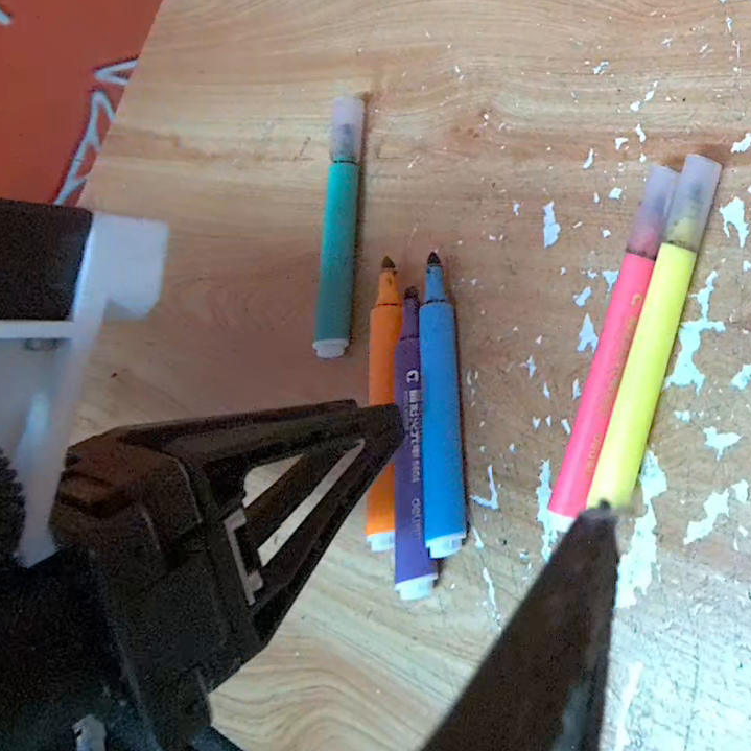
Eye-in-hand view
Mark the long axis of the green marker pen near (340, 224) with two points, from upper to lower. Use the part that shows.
(350, 96) and (329, 358)
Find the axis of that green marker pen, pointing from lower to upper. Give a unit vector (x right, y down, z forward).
[-0.02, -0.97, 0.24]
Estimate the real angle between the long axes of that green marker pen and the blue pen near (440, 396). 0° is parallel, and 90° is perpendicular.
5°.
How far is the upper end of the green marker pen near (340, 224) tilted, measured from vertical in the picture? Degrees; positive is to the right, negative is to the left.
5
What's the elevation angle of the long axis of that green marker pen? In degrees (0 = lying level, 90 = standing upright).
1°.
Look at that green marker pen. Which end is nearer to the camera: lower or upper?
Lower.
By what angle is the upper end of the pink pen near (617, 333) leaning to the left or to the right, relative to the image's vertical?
Right by 16°.
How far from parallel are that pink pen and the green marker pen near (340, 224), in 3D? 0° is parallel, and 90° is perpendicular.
28°.
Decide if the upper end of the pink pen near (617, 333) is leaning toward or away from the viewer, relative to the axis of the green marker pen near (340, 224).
Toward.
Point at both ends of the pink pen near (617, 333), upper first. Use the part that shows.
(664, 167) and (563, 523)
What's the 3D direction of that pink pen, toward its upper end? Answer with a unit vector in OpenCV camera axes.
[0.28, -0.95, -0.14]
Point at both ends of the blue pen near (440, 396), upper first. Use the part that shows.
(433, 252) and (448, 556)
